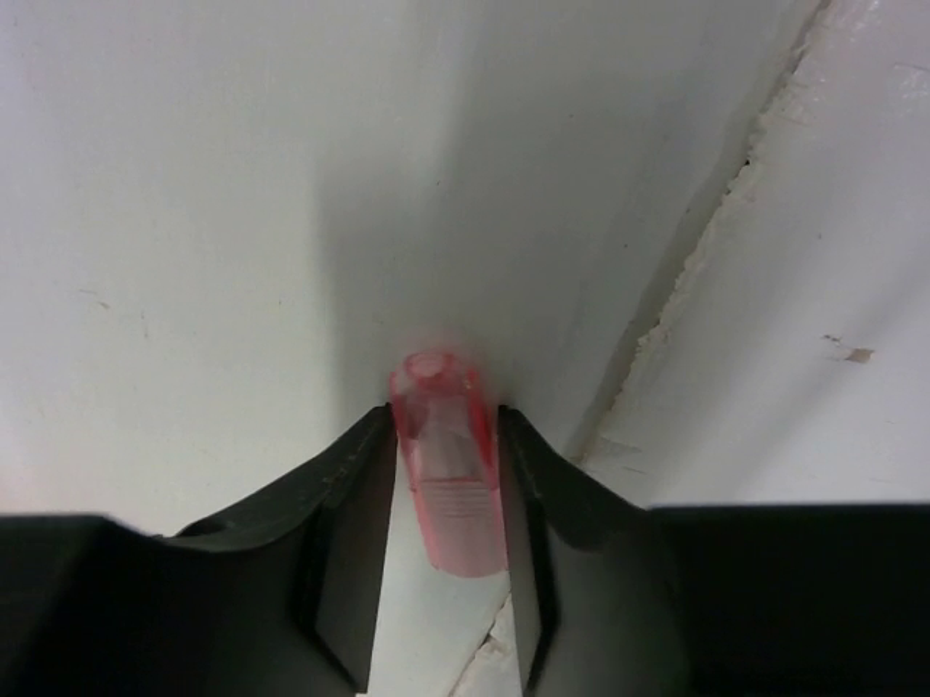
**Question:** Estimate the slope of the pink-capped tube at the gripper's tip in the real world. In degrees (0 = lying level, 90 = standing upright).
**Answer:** 6 degrees.

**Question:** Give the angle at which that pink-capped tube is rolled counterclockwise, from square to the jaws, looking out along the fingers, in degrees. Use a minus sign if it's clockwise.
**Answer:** 7

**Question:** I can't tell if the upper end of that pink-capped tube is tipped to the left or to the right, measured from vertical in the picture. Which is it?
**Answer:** Left.

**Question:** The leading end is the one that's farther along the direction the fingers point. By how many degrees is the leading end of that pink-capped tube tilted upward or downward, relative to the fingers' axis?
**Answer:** Up by 72 degrees.

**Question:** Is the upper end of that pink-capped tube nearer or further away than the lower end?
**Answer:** Nearer.

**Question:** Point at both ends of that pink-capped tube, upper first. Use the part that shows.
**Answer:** (429, 350) and (470, 579)

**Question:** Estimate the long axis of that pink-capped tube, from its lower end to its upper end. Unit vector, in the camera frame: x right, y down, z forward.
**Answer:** [-0.12, -0.85, -0.51]

